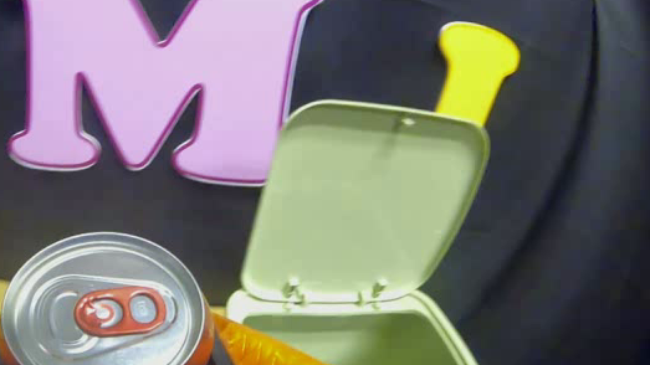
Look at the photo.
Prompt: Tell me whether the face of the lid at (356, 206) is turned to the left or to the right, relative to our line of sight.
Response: right

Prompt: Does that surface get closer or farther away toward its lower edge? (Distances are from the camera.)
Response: farther away

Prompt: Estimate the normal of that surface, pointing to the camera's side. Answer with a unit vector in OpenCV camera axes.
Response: x=0.29, y=0.40, z=-0.87

